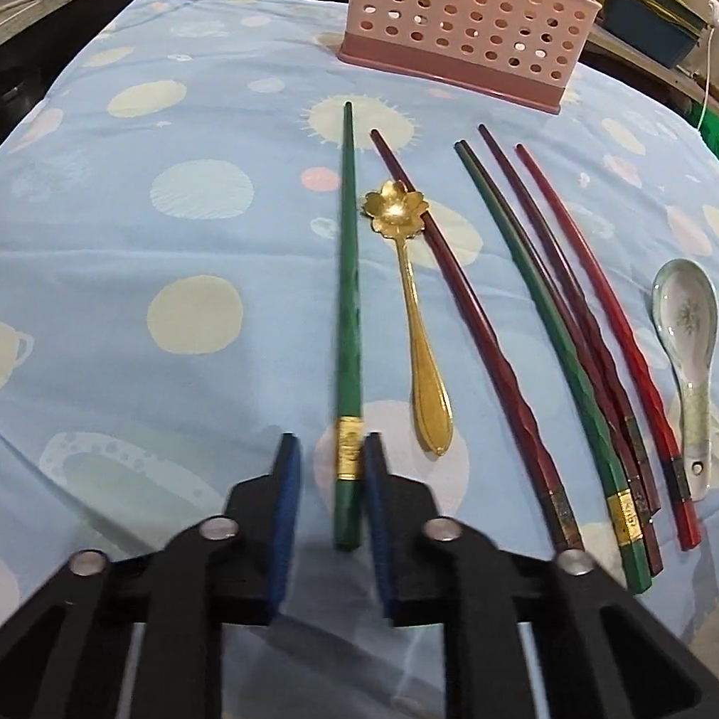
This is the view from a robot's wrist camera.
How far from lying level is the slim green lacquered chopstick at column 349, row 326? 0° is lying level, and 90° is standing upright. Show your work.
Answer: Ends: upper column 347, row 102; lower column 347, row 551
Axis, lower to upper (right, down, forward): [-0.01, -0.87, 0.50]
Up: [0.16, -0.49, -0.86]
Result: 1°
